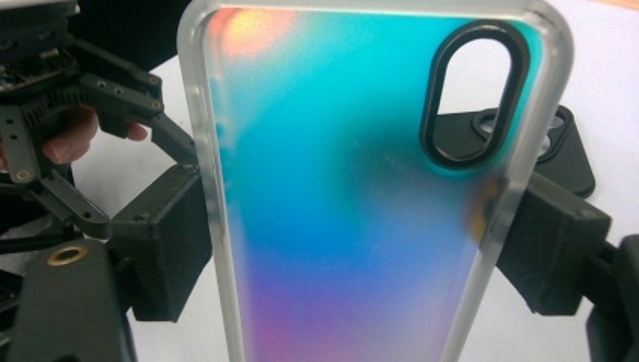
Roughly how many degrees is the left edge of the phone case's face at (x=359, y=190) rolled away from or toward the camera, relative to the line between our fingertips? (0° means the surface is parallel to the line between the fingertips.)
4 degrees away from the camera
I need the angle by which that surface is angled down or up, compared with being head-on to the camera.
28 degrees down
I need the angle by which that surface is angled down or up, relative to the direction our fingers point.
8 degrees down
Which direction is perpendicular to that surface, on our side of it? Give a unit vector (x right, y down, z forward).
x=-0.06, y=0.44, z=-0.90
